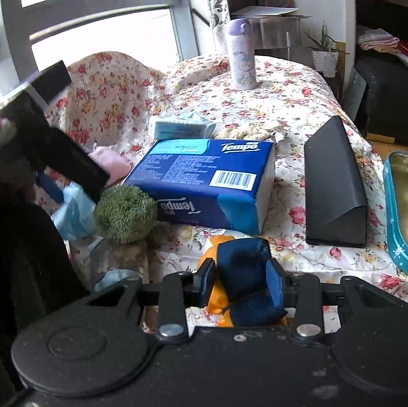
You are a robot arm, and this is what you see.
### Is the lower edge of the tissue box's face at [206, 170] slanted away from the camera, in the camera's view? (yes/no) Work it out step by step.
Normal (right, down, forward): x=-0.24, y=-0.66, z=-0.71
Result: No.

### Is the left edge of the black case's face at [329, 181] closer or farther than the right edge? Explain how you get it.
Normal (right, down, forward): x=-0.87, y=-0.46, z=-0.16
Result: Farther.

